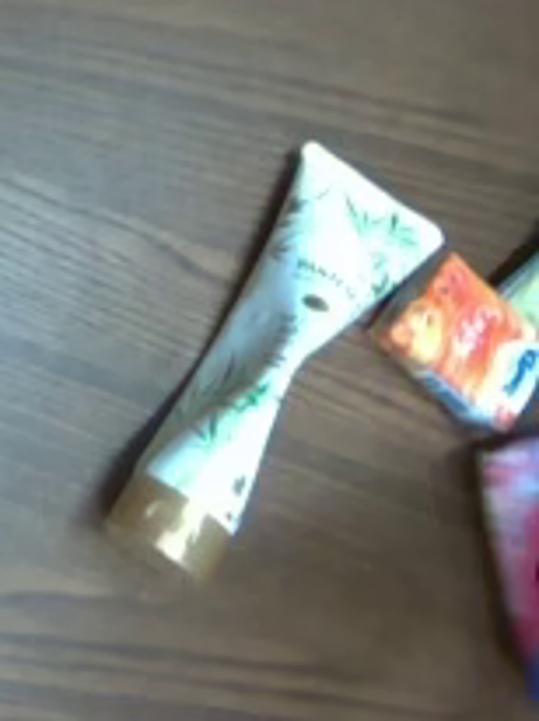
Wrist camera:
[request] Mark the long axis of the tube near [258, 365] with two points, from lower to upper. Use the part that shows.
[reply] [139, 554] and [375, 177]
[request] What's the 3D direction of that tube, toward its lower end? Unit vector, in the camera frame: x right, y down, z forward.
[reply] (-0.49, 0.78, -0.38)
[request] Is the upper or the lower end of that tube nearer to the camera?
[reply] lower
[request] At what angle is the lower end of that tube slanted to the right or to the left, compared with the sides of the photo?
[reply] 32° left
